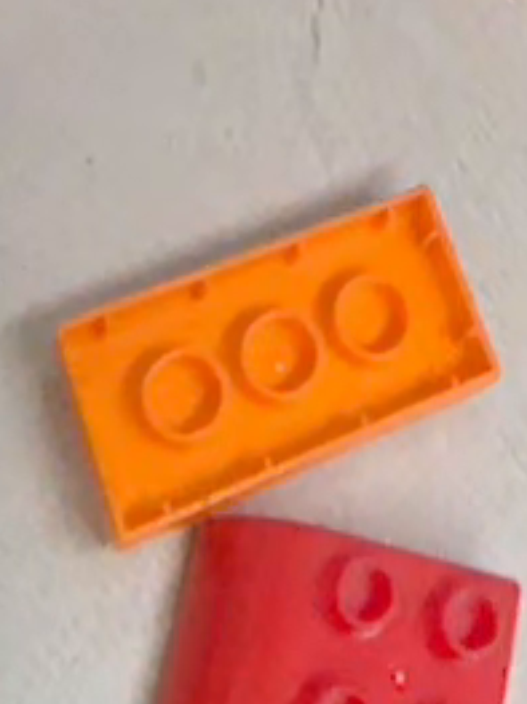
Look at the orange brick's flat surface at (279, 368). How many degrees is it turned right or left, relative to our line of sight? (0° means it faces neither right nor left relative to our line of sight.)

11 degrees right

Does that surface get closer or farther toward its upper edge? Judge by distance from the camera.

Farther

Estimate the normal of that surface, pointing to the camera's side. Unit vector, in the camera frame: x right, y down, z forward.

x=0.18, y=-0.21, z=-0.96

